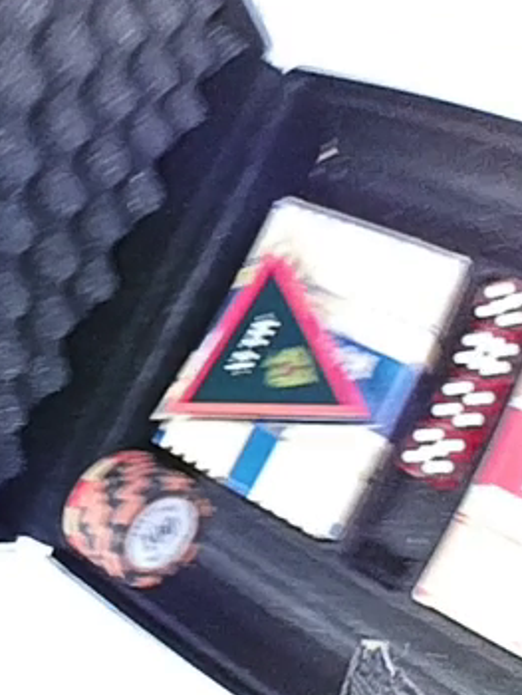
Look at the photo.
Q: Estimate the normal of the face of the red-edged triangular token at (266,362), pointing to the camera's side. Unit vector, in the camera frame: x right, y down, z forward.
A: [-0.33, -0.27, -0.90]
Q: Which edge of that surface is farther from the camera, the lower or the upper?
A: Upper
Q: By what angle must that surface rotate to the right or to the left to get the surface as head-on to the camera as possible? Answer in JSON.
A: {"turn": "right", "degrees": 19}
